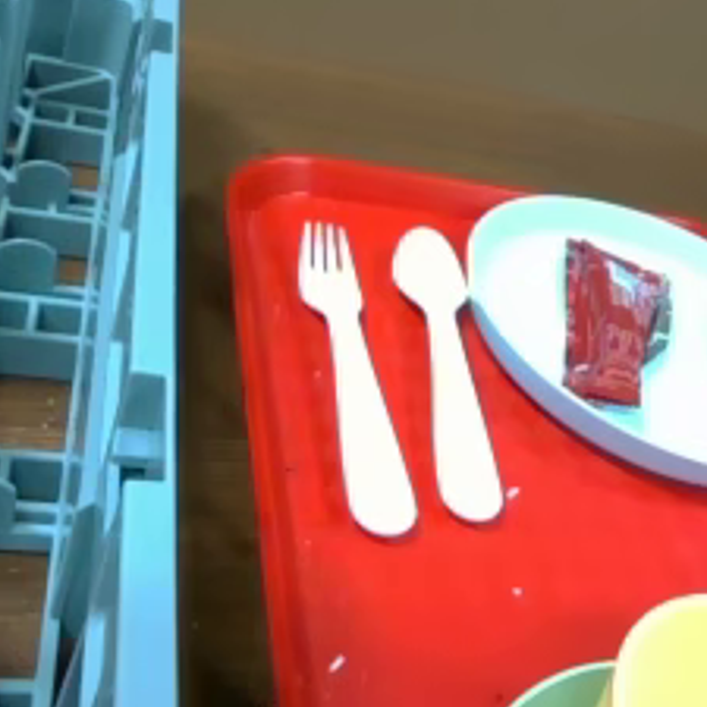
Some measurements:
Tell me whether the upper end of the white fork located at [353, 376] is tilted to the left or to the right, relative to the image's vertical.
Left
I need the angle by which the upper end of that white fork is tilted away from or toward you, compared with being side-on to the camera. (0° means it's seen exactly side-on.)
Away by 46 deg
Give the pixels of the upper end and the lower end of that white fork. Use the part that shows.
[316, 222] and [391, 537]
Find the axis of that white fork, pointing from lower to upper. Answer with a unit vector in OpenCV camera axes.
(-0.17, -0.68, 0.72)
